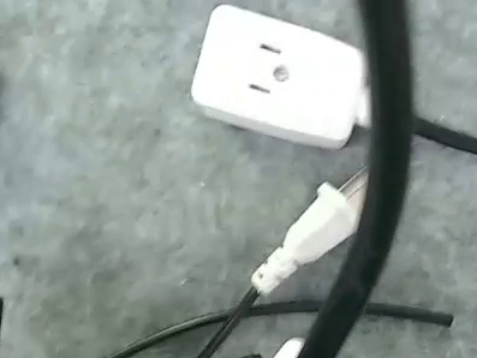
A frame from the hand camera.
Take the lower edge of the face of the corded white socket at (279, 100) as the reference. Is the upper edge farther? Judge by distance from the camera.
yes
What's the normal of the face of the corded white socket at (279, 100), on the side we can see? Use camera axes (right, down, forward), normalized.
[-0.13, -0.14, -0.98]
